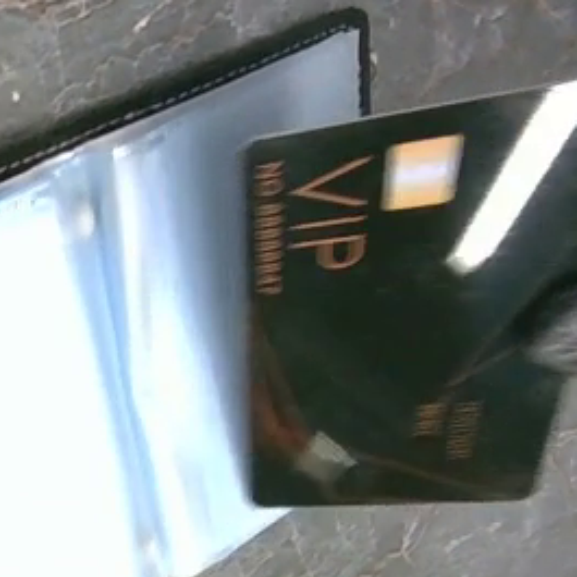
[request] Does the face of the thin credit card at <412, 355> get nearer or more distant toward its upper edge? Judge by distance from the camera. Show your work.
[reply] Normal (right, down, forward): x=-0.09, y=0.44, z=-0.89
Result: Nearer.
